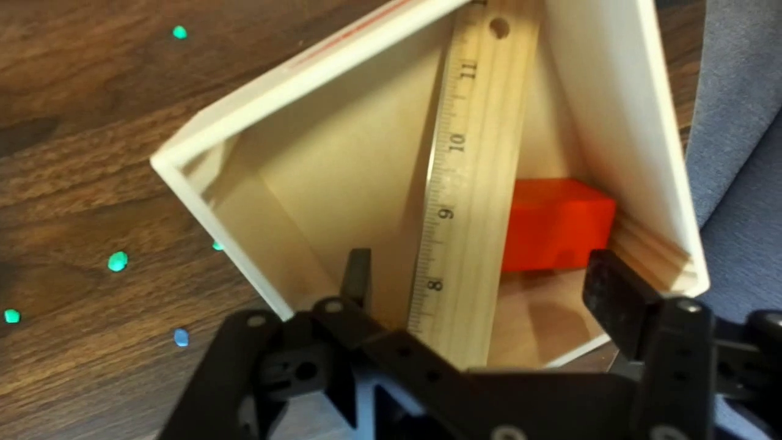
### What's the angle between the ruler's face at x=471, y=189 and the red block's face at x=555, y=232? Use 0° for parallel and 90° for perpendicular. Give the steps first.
Normal (right, down, forward): x=0.06, y=0.04, z=-1.00
Other normal: x=0.12, y=0.37, z=-0.92
Result: 20°

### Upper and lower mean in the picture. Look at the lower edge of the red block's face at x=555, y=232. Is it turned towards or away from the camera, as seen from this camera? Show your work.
Normal (right, down, forward): x=0.12, y=0.37, z=-0.92
Result: away from the camera

